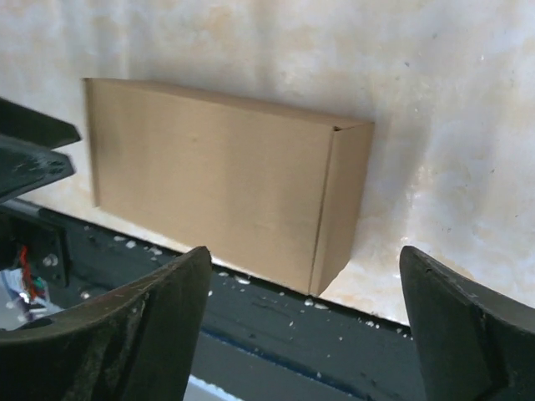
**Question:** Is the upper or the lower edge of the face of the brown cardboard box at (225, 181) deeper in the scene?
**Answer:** Lower.

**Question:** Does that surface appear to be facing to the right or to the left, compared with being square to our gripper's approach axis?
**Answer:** Left.

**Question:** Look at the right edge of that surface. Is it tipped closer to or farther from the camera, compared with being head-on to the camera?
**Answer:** Closer.

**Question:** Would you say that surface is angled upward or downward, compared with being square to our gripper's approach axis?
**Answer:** Up.

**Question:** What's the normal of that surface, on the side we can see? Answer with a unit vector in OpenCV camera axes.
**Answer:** (-0.54, 0.25, -0.81)

